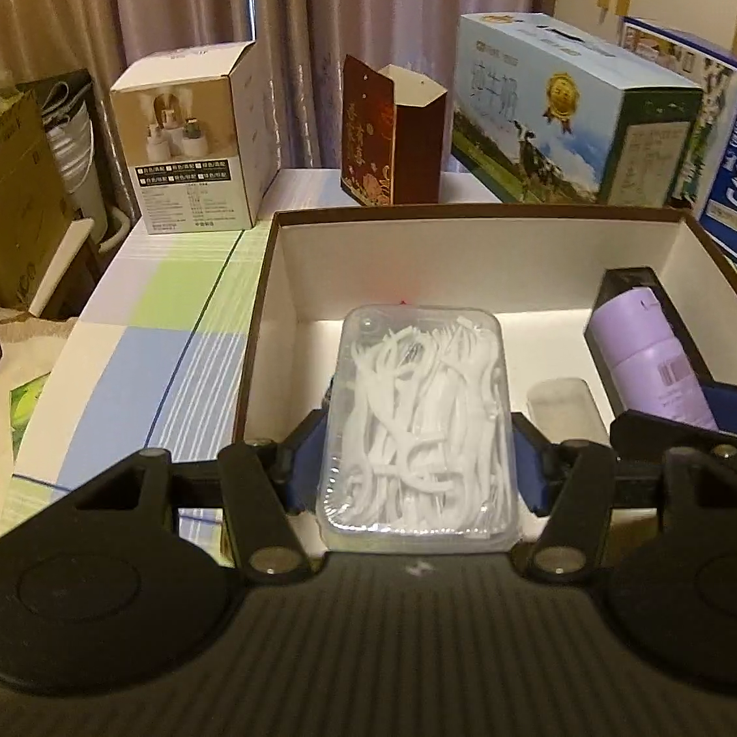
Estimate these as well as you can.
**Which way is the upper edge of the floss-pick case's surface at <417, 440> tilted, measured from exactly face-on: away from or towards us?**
away

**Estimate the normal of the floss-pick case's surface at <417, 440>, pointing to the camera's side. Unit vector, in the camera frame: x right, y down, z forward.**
(-0.06, -0.60, -0.80)

